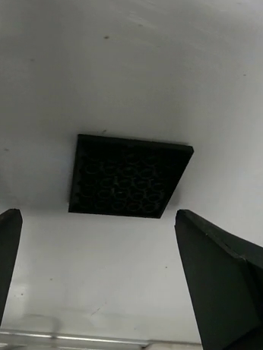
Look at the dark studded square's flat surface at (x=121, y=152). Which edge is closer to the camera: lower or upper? Upper.
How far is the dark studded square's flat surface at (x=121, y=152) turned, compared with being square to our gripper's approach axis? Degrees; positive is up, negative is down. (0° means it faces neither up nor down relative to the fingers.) 4
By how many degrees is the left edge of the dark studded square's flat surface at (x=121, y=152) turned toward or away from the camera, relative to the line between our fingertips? 1° toward.
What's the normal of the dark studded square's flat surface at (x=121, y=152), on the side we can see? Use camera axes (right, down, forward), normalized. [0.09, 0.71, -0.69]
